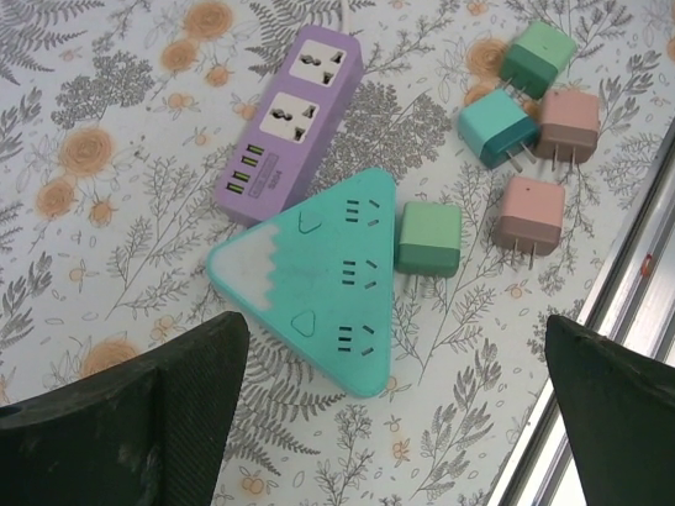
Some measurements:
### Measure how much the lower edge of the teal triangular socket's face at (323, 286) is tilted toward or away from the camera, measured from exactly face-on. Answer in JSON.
{"direction": "toward", "degrees": 12}

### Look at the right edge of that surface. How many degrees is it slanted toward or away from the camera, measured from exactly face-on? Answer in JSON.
{"direction": "away", "degrees": 3}

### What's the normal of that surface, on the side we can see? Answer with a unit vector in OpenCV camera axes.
x=0.09, y=-0.28, z=-0.96

